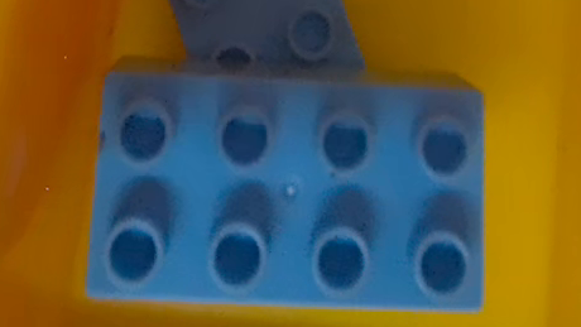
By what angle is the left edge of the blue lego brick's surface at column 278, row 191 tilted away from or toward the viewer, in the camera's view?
4 deg toward the viewer
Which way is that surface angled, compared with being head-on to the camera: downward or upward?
downward
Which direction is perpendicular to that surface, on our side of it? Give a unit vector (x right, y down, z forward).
[0.08, 0.18, -0.98]
